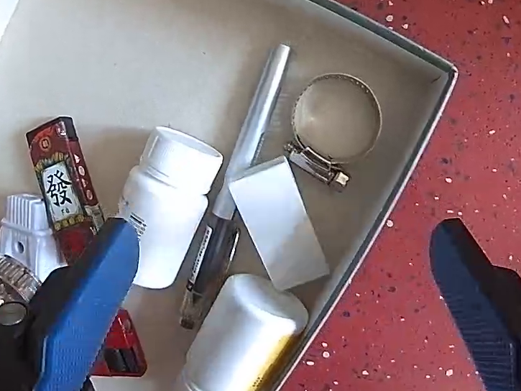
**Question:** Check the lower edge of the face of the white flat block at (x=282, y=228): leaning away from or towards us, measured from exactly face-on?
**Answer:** away

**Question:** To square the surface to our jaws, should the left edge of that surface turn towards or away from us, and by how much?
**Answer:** turn it away from us by 5°

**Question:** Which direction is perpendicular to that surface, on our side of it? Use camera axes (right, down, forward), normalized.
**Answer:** x=0.03, y=0.24, z=-0.97

